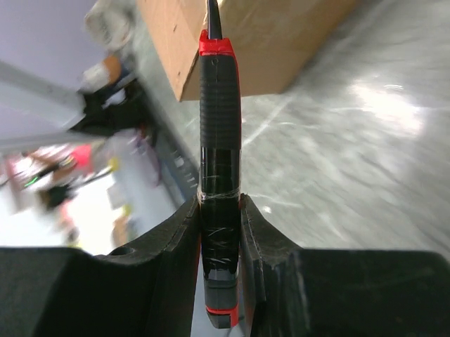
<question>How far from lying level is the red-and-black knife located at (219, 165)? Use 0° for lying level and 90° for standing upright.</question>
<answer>6 degrees</answer>
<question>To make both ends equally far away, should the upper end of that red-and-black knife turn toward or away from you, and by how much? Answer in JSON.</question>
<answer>{"turn": "away", "degrees": 10}</answer>
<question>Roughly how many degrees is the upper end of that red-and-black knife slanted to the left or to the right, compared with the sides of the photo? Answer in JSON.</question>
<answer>{"direction": "left", "degrees": 1}</answer>
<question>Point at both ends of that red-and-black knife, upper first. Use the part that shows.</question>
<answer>(216, 0) and (223, 328)</answer>
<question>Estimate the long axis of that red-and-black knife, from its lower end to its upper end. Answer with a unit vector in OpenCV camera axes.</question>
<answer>(-0.02, -0.99, -0.13)</answer>
